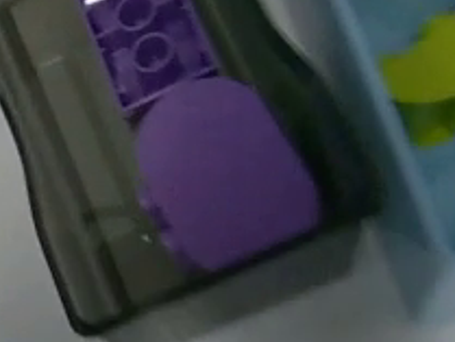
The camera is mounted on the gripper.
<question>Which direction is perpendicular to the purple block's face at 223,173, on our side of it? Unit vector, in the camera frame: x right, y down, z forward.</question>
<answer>(-0.18, -0.37, -0.91)</answer>
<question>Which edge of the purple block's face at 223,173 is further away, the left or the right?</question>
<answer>Left</answer>
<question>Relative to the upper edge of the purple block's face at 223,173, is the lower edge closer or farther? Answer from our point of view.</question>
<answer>Closer</answer>
